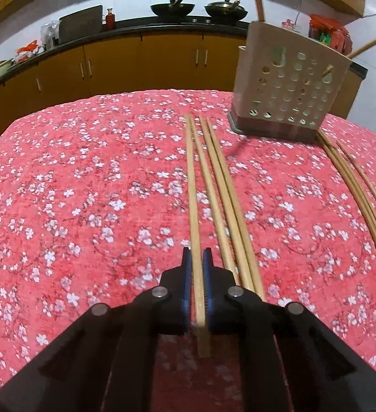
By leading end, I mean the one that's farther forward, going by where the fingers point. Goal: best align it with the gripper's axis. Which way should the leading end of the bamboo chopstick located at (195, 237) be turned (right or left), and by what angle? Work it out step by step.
Ends: upper (187, 116); lower (203, 357)
Axis, lower to upper (right, down, forward): (-0.03, -0.75, 0.66)
Fingers: (0.03, -0.26, 0.97)
Result: turn it 4 deg right
